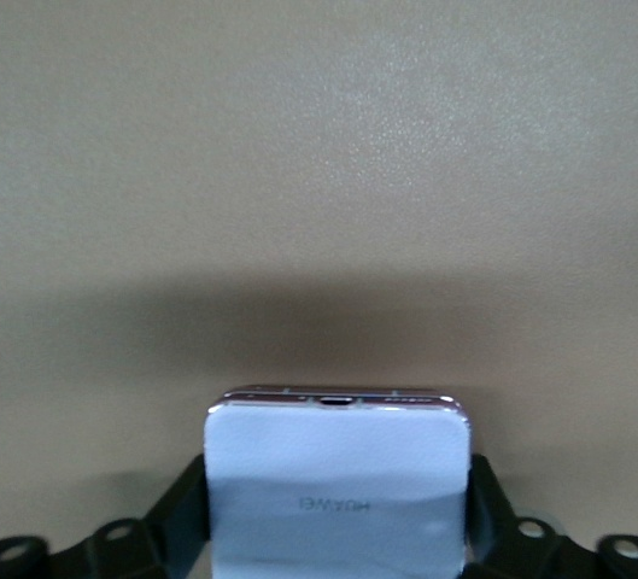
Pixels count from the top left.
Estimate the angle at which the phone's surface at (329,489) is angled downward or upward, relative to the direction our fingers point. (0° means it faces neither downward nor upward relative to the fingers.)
3° down
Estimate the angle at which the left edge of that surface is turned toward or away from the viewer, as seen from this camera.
7° away
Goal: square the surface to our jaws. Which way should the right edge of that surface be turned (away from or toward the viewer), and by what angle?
turn it 1° away from the viewer
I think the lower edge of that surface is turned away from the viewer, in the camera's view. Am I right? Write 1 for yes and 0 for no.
1
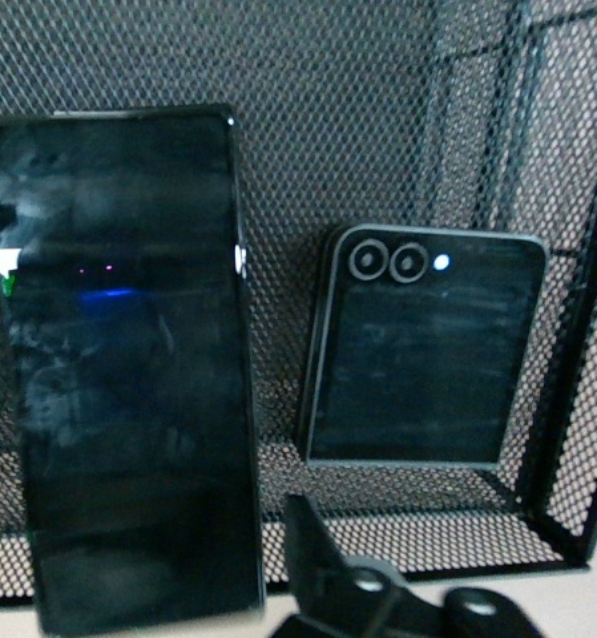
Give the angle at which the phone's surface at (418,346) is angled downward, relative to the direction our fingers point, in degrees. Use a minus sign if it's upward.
9
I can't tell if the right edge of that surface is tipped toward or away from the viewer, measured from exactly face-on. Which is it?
away
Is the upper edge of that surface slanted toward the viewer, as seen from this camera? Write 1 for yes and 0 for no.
1
